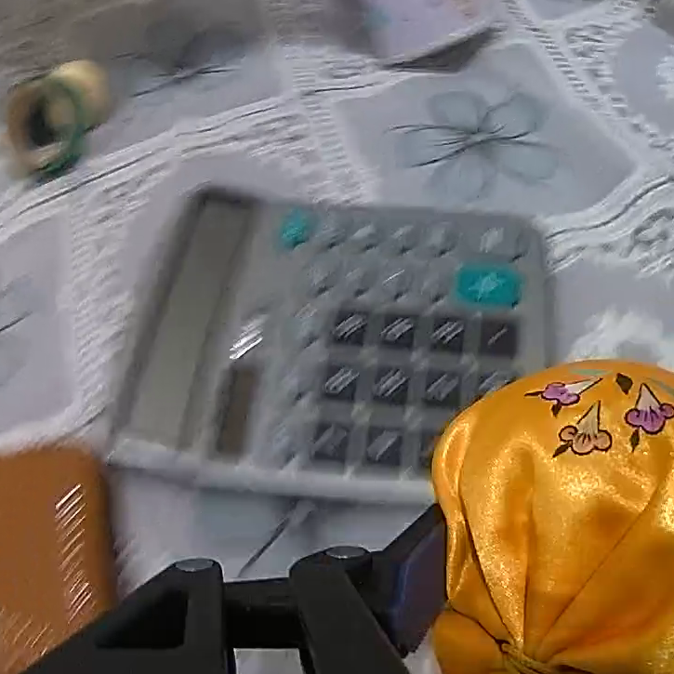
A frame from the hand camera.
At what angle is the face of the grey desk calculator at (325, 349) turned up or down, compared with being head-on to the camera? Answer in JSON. {"direction": "up", "degrees": 30}
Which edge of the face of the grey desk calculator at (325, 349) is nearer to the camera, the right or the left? the right edge
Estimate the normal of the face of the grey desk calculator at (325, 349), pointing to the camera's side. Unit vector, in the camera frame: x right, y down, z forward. (-0.13, -0.52, -0.85)
